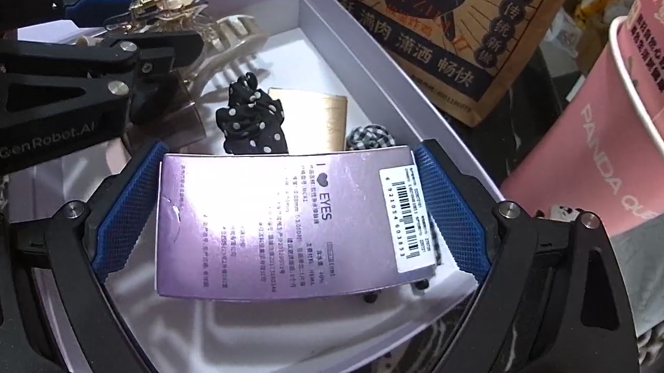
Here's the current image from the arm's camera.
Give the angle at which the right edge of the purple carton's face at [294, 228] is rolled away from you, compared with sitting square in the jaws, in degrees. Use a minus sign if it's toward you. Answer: 2
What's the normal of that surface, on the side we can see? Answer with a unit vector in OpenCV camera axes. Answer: x=0.15, y=-0.22, z=-0.96
